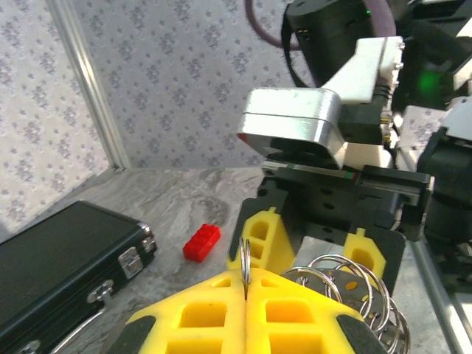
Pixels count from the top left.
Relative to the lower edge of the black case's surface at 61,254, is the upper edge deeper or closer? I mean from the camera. deeper
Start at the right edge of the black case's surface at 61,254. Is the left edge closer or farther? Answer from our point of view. farther
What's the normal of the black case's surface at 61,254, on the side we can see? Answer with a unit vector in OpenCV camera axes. (-0.15, -0.88, -0.46)
